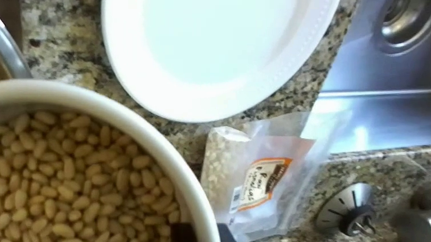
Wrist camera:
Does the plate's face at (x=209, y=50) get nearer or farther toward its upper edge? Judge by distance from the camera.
nearer

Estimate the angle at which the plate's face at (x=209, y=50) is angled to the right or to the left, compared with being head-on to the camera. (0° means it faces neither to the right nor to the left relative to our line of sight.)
29 deg to the right

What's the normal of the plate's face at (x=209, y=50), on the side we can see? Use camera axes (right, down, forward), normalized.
x=0.45, y=0.54, z=-0.71

